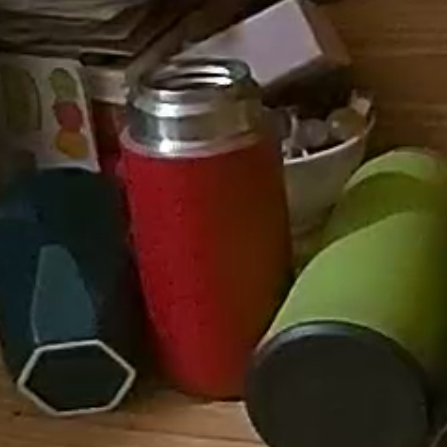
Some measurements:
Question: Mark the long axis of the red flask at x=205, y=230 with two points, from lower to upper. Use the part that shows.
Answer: x=223, y=398 and x=189, y=61

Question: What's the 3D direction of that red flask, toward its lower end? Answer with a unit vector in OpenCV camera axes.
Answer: (0.09, 0.93, 0.35)

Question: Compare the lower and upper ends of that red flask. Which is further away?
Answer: lower

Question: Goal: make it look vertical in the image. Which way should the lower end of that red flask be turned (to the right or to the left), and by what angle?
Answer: turn it 6° left

